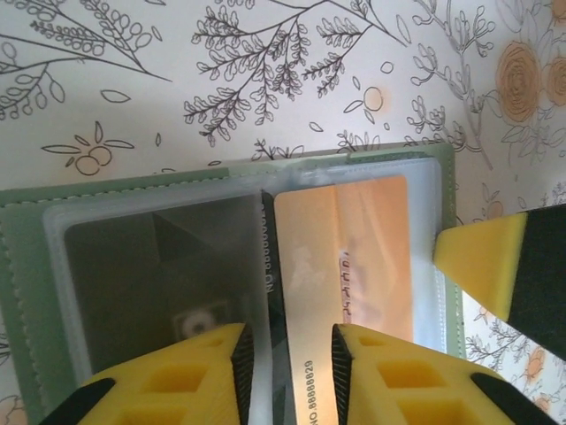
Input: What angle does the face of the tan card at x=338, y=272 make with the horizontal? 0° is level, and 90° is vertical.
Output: 3 degrees.
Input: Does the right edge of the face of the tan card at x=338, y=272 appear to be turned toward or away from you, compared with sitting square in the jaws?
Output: Away.
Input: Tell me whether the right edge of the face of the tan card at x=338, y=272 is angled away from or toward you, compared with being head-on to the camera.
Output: Away.
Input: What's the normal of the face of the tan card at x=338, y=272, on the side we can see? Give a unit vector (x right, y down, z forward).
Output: [0.51, 0.07, -0.86]
